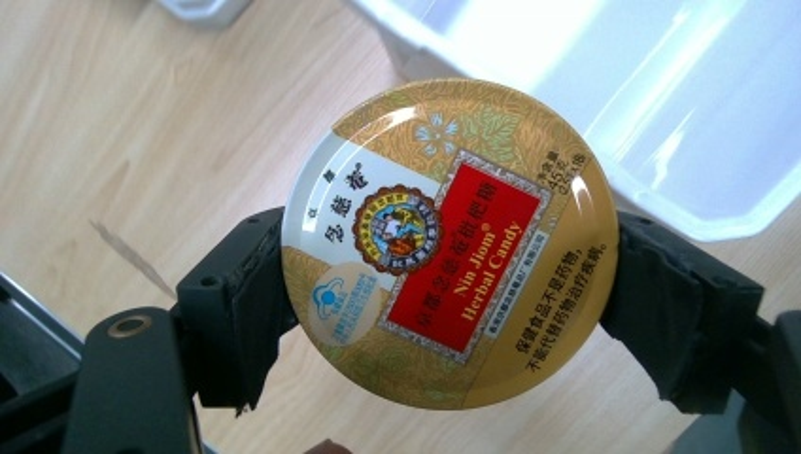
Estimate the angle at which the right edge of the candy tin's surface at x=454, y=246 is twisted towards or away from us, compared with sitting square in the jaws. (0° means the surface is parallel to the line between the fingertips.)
towards us by 2 deg
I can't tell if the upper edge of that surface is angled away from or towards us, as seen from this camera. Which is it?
towards us
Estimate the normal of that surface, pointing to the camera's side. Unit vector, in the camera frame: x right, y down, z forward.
[-0.03, 0.15, -0.99]
